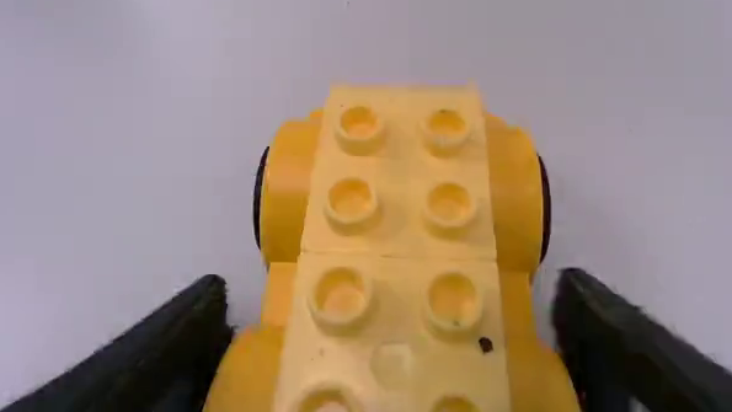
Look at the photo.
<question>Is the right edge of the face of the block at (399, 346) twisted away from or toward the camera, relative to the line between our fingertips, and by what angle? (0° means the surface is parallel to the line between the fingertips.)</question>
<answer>0 degrees.</answer>
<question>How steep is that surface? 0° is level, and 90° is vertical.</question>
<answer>4 degrees.</answer>
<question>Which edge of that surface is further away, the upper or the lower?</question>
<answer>Upper.</answer>
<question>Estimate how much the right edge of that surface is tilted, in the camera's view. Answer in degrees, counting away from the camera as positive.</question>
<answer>0</answer>
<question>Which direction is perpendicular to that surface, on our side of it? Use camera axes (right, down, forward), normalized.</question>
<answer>x=-0.05, y=-0.55, z=-0.83</answer>
